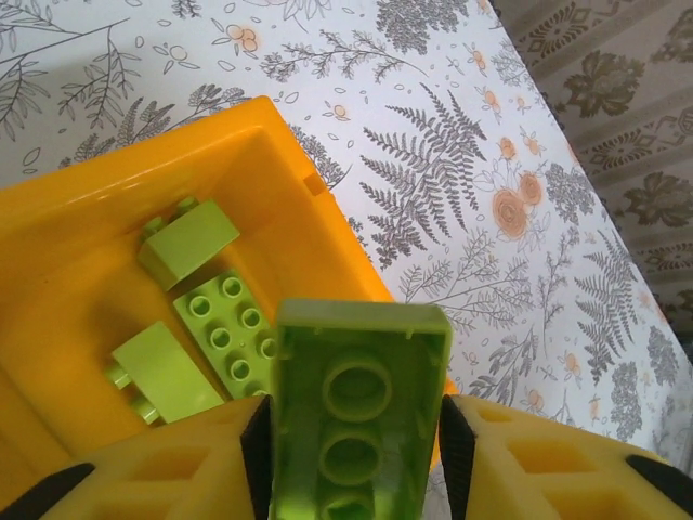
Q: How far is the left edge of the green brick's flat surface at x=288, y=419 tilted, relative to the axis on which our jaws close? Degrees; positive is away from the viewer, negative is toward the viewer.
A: -4
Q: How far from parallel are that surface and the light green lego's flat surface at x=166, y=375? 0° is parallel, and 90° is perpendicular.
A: 37°
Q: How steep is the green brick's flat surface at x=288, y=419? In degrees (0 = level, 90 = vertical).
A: 39°
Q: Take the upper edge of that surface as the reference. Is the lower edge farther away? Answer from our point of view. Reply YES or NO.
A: YES
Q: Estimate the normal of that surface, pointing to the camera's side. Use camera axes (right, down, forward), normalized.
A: (0.06, 0.26, -0.96)
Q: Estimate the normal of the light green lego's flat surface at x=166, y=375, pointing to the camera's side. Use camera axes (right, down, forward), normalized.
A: (0.48, -0.20, -0.86)
